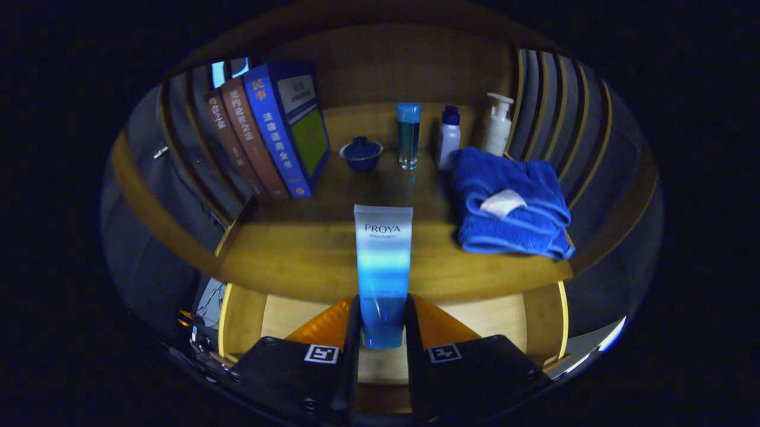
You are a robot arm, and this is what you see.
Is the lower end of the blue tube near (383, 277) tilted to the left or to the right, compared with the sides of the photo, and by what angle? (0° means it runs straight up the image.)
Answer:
0 degrees
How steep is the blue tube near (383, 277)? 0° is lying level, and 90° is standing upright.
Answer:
40 degrees
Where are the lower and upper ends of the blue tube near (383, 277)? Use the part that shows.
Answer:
(383, 349) and (384, 204)
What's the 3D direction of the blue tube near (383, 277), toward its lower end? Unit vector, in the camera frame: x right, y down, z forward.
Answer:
[0.00, 1.00, -0.01]
